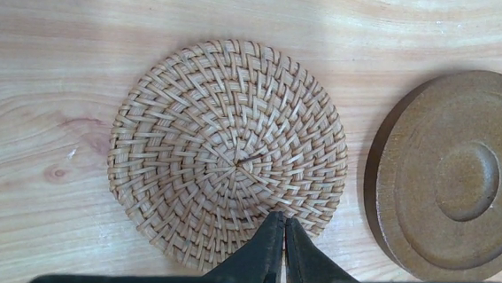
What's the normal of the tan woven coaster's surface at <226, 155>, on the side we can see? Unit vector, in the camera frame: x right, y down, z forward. x=0.17, y=0.02, z=-0.98
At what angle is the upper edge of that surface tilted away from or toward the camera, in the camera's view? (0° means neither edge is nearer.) 3 degrees toward the camera.
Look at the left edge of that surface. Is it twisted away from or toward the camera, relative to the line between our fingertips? Toward the camera.
